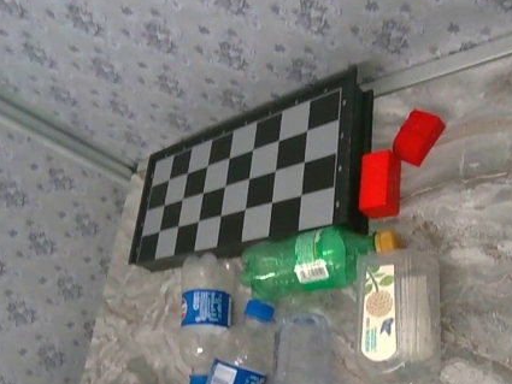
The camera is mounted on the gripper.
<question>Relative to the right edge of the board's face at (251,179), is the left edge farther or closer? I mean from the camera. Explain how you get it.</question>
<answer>Normal (right, down, forward): [-0.64, -0.41, -0.65]
Result: farther</answer>
